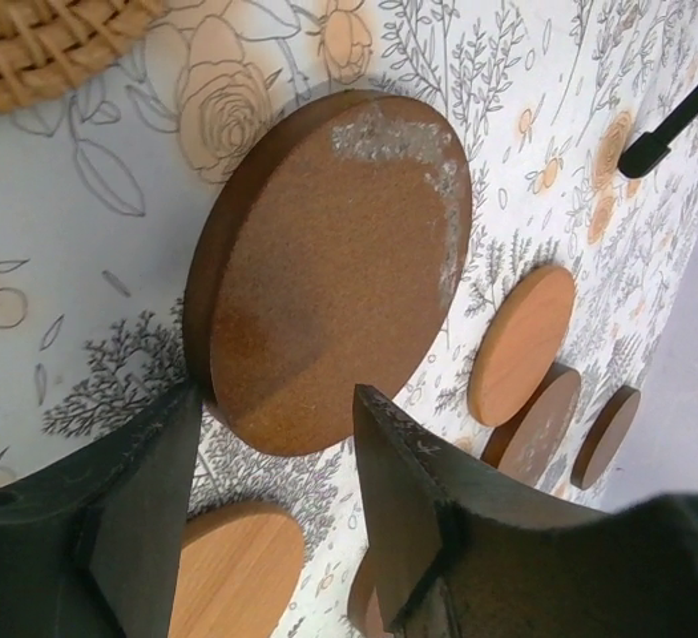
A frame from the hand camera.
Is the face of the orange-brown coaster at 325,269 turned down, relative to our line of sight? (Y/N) Y
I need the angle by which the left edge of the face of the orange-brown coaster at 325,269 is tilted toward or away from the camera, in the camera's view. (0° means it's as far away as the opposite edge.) Toward by 47°
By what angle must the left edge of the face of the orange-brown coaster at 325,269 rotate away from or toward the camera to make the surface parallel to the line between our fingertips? Turn it away from the camera by 40°
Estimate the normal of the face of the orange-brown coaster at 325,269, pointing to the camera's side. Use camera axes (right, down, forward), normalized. (0.72, 0.37, -0.59)
